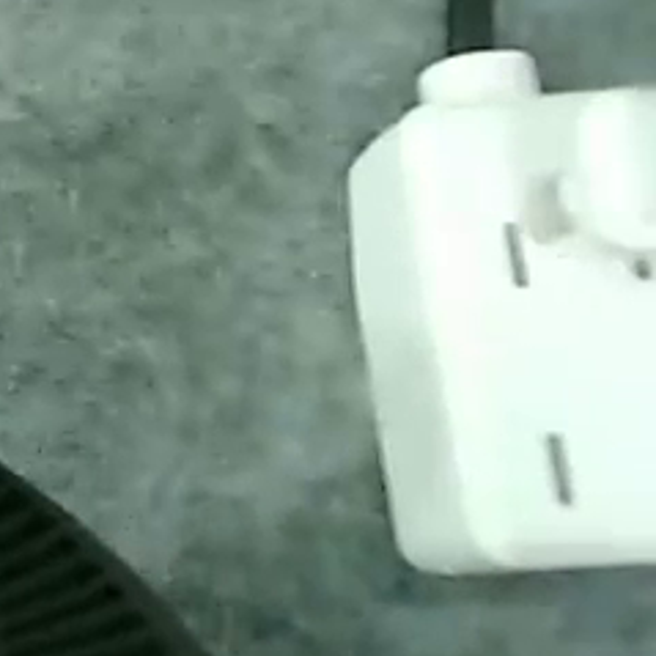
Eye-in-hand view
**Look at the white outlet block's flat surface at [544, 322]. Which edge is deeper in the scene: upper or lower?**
upper

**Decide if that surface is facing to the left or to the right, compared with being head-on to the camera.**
right

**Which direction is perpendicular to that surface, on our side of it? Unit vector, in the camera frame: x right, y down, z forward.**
[0.26, -0.19, -0.94]

